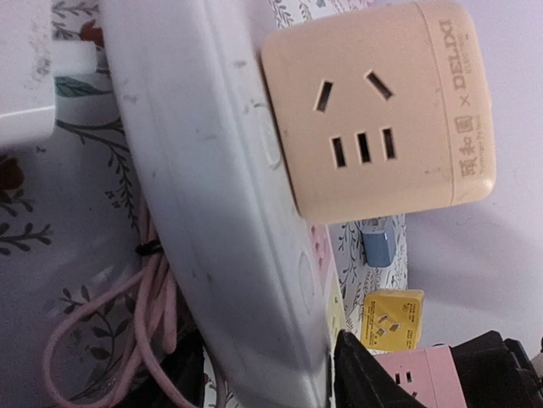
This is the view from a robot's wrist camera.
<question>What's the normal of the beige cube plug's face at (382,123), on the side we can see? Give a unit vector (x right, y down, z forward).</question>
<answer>x=-0.20, y=0.35, z=-0.92</answer>
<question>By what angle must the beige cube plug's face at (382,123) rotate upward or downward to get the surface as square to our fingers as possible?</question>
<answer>Turn it 5° down.</answer>
